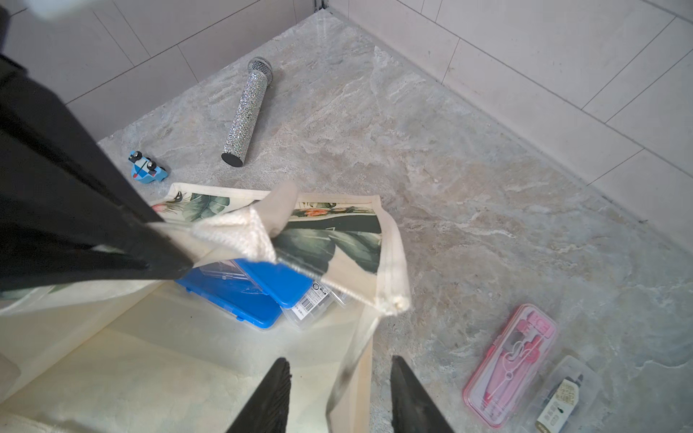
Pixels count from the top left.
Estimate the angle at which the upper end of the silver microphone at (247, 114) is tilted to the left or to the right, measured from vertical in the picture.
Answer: 17° right
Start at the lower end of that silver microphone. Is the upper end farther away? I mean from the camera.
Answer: yes
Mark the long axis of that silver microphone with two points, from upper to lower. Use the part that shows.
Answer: (264, 58) and (231, 165)
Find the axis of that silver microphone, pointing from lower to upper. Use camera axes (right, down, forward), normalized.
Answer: x=0.11, y=-0.91, z=0.40
